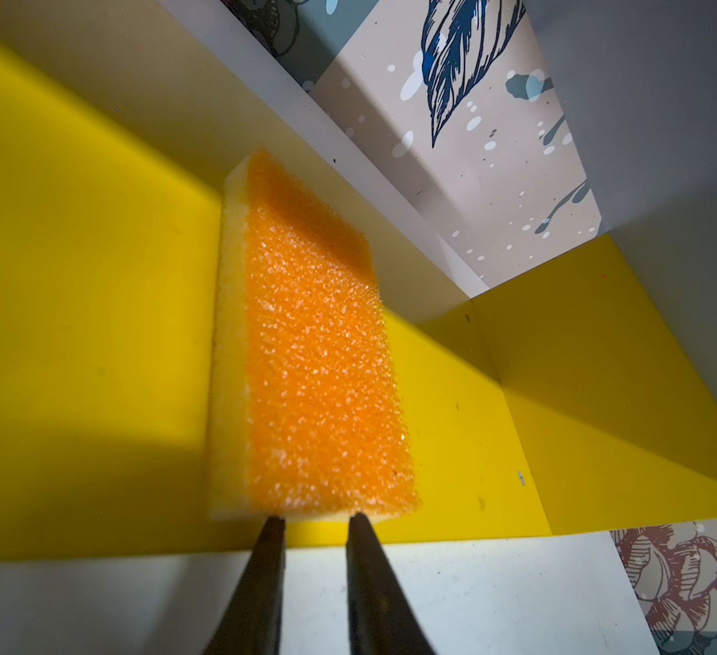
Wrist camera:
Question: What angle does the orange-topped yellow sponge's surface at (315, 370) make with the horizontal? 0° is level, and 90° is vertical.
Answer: 3 deg

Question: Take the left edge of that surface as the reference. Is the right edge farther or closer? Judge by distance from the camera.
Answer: farther

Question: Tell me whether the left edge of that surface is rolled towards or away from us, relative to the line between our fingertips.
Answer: towards

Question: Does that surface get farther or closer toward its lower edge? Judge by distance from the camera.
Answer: closer

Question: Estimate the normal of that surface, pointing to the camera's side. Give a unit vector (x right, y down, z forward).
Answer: x=0.76, y=-0.39, z=-0.53

